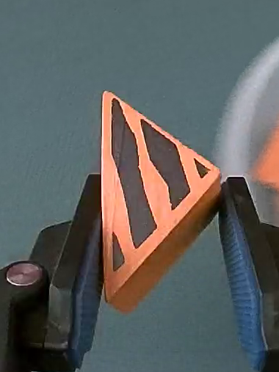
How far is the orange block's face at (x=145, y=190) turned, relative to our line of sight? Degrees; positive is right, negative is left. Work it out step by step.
Normal (right, down, forward): [-0.12, -0.59, -0.80]
Result: -8

